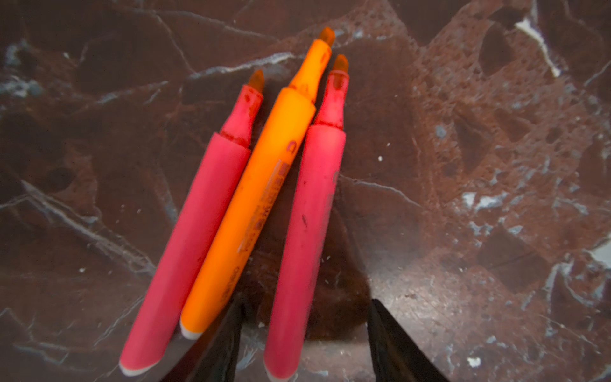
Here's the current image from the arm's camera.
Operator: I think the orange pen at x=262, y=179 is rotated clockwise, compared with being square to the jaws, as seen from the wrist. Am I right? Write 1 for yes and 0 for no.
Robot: 1
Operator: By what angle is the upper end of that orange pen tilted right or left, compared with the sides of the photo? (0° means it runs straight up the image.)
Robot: Right by 24°.
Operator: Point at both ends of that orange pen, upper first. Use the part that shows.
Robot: x=330, y=29 and x=190, y=339
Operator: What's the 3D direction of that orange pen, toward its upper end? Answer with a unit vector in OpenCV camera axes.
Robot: [0.45, -0.89, -0.07]
